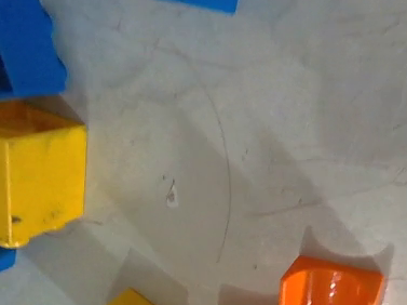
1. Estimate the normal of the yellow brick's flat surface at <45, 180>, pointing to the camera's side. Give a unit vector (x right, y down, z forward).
x=0.84, y=0.30, z=-0.44
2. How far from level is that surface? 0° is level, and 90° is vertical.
90 degrees
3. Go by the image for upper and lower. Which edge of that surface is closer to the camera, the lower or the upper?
the upper edge
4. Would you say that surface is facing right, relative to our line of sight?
yes
